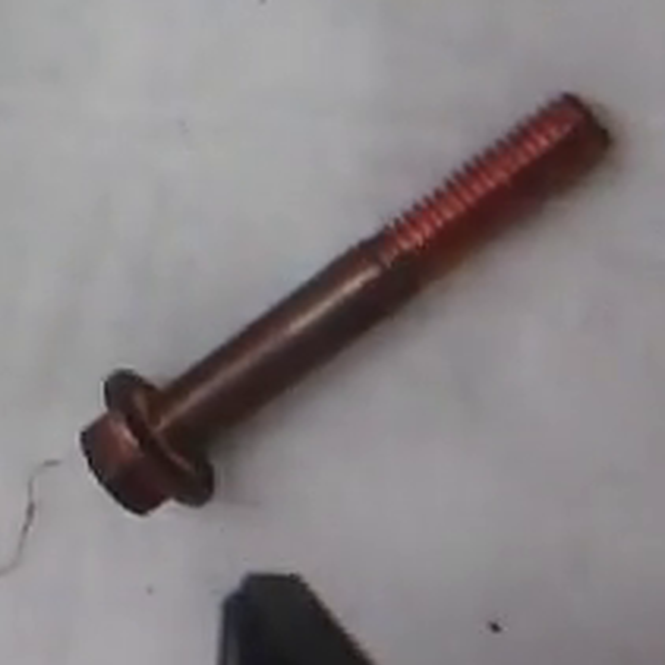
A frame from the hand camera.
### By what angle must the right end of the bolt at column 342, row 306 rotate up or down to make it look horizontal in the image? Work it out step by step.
Ends: right column 594, row 114; left column 104, row 487
Result: turn it down by 37 deg

